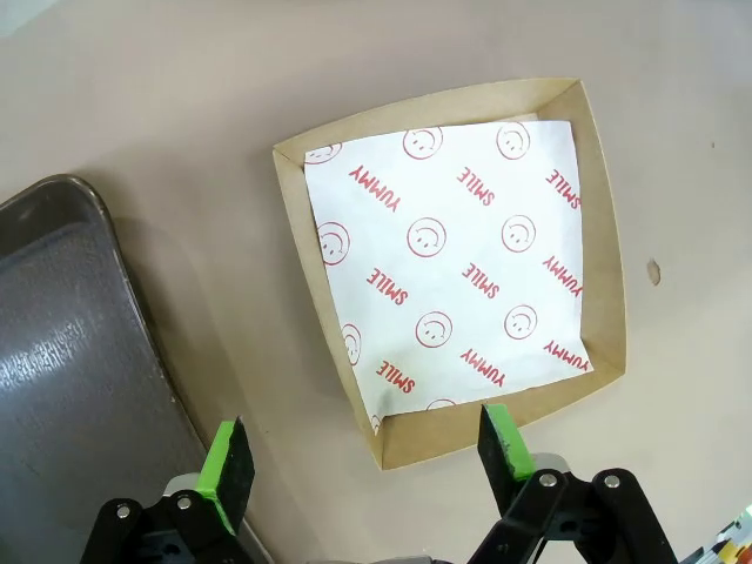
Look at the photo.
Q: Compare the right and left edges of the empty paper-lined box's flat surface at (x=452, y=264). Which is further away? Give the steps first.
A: Normal (right, down, forward): [0.12, 0.23, -0.97]
Result: Right
